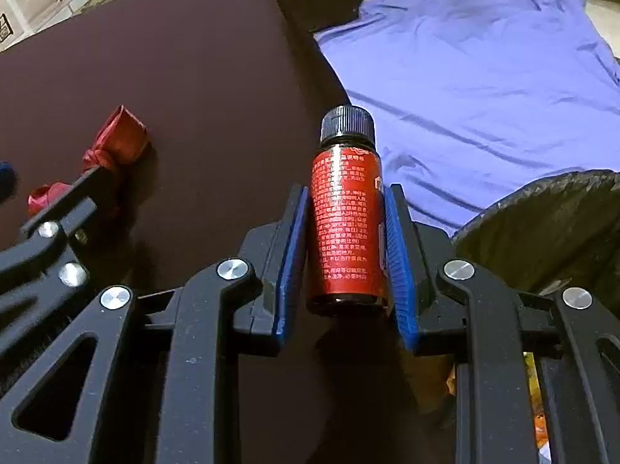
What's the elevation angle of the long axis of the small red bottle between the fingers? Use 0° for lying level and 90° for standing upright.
1 deg

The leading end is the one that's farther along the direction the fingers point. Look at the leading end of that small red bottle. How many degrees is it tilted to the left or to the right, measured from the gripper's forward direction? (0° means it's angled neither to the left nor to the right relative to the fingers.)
0 deg

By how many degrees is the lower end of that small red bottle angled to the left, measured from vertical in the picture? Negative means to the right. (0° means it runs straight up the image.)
0

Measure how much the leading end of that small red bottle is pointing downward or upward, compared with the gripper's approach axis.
Up by 31 deg

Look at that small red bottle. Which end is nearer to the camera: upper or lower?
Lower

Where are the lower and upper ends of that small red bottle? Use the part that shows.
<347, 313> and <348, 104>

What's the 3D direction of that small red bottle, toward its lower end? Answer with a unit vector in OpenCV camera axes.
(-0.06, 0.91, -0.42)

